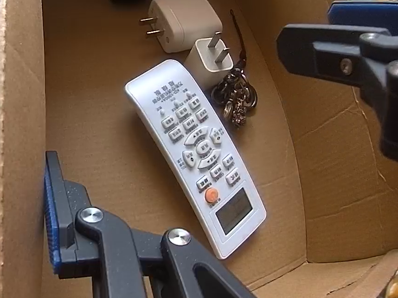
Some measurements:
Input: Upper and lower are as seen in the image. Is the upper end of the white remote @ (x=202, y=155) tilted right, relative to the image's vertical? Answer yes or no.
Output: no
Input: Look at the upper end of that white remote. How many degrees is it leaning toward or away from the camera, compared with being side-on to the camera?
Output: toward by 10°
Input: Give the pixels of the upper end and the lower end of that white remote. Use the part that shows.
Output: (x=148, y=67) and (x=245, y=246)
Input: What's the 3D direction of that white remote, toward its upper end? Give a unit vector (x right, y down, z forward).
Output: x=-0.52, y=-0.84, z=-0.13
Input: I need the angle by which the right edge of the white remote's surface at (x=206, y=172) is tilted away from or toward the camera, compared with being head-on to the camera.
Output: away by 31°
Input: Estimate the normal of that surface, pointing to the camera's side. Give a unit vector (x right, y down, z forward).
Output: x=0.48, y=-0.16, z=-0.86
